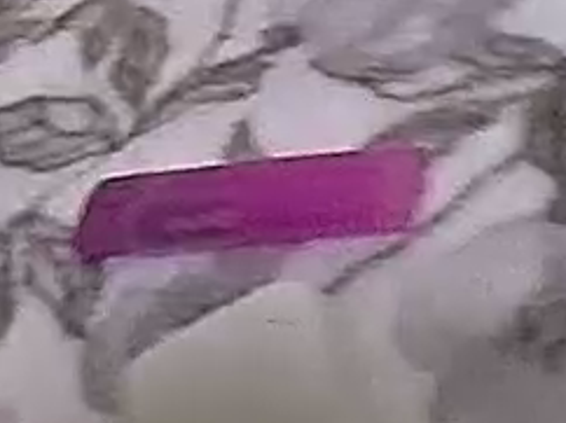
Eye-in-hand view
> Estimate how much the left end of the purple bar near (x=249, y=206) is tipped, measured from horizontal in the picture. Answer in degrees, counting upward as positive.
-6
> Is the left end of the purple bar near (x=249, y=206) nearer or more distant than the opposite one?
more distant
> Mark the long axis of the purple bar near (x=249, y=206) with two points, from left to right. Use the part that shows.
(x=70, y=229) and (x=429, y=189)
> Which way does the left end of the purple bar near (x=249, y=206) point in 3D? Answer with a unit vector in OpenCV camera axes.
(-0.88, 0.05, 0.48)
